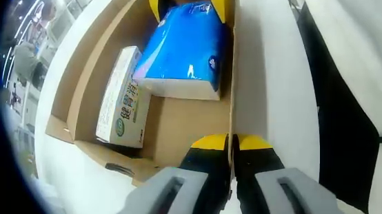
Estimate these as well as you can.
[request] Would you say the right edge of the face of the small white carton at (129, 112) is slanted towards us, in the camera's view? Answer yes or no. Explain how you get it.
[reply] Normal (right, down, forward): (0.94, 0.05, -0.32)
Result: No.
